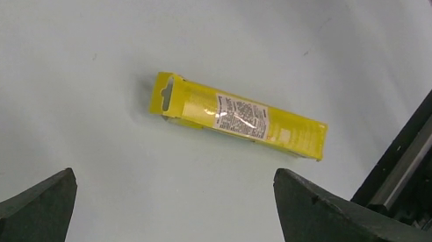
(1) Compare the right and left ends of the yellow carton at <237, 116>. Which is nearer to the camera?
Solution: Left
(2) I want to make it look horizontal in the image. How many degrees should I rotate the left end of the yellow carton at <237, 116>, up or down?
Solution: Turn it 16 degrees down
